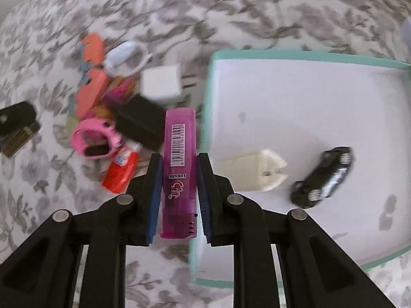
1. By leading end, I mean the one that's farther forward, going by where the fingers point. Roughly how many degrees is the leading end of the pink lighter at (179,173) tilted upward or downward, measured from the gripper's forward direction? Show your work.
Ends: upper (181,108); lower (177,238)
Axis, lower to upper (right, down, forward): [-0.01, -0.98, 0.19]
Fingers: [-0.13, -0.48, 0.87]
Result: 50 degrees up
